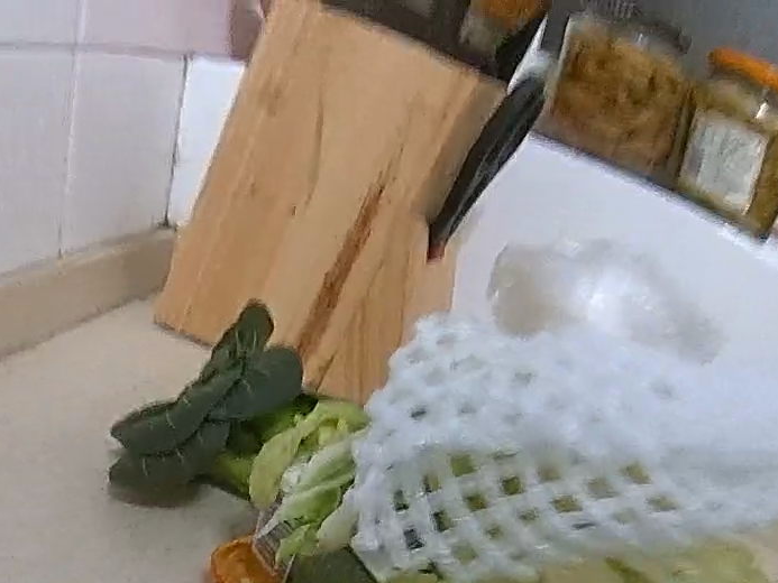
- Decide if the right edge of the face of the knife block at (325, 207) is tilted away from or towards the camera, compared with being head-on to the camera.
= towards
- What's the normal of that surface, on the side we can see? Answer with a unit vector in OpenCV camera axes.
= [-0.39, 0.13, -0.91]
